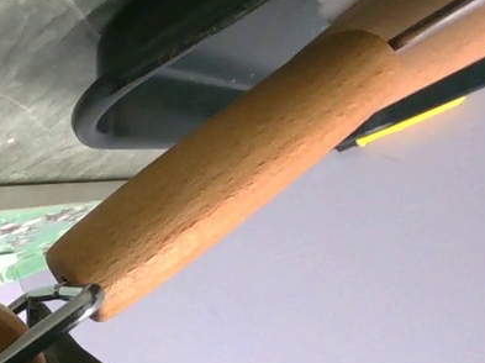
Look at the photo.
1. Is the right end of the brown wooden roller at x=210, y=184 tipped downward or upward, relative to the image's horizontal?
upward
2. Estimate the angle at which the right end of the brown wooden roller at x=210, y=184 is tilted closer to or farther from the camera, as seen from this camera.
farther from the camera by 27 deg
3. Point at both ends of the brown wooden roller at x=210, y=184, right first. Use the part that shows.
x=388, y=45 and x=69, y=293
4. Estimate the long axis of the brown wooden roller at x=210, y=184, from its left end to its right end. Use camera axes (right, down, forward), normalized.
(0.68, -0.58, 0.45)
